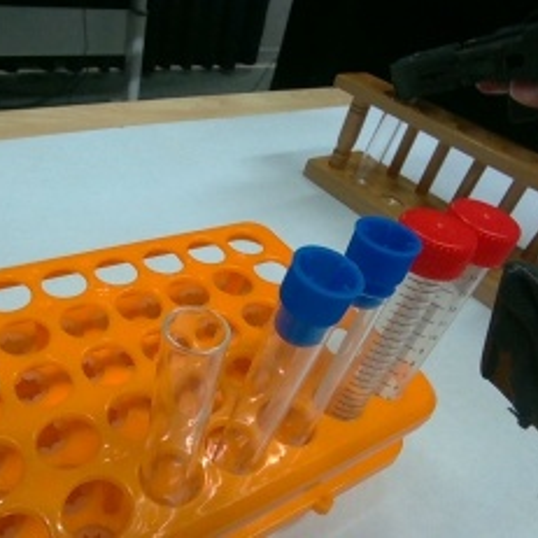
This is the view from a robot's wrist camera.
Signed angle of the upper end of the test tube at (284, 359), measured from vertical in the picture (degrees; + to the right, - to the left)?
26

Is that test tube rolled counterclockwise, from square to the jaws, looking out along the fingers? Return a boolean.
False

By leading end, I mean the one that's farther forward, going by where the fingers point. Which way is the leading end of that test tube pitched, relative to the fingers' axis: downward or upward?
Down.

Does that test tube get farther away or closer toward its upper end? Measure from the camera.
Closer.

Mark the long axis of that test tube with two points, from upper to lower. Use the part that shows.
(337, 252) and (228, 471)

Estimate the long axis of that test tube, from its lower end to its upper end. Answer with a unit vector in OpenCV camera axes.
(0.29, -0.73, -0.62)

